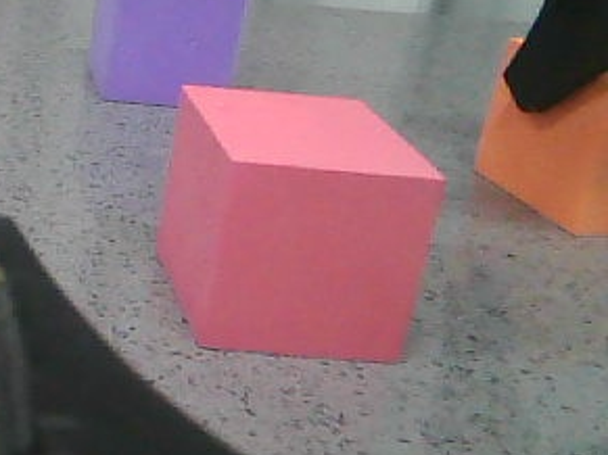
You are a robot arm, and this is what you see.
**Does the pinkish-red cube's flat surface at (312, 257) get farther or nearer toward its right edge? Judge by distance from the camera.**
Farther.

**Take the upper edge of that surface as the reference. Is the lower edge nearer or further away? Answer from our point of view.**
Further away.

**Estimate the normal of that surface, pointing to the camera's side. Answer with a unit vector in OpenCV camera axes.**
(0.28, 0.47, -0.84)

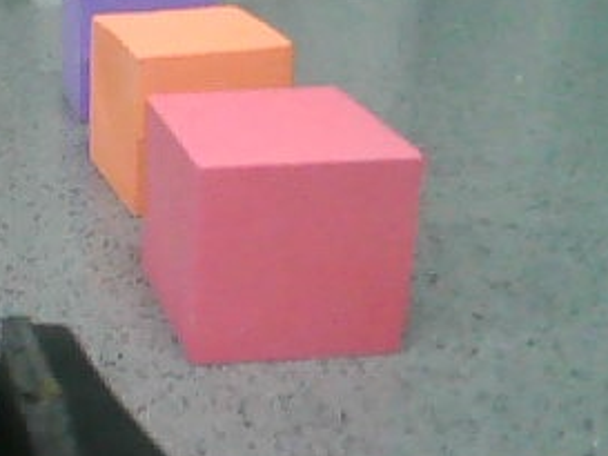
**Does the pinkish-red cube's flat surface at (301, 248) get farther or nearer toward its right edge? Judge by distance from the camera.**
Farther.

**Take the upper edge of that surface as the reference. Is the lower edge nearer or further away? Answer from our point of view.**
Further away.

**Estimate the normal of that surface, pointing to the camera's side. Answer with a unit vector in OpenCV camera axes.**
(0.32, 0.44, -0.84)

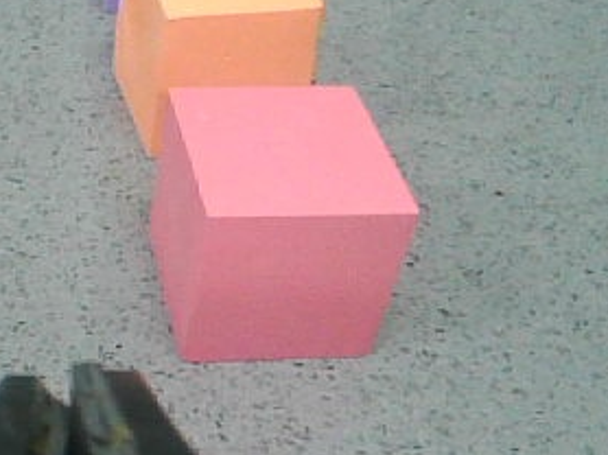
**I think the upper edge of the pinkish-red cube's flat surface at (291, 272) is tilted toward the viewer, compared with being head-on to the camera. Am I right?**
Yes.

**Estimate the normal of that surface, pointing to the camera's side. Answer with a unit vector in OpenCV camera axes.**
(0.24, 0.68, -0.69)

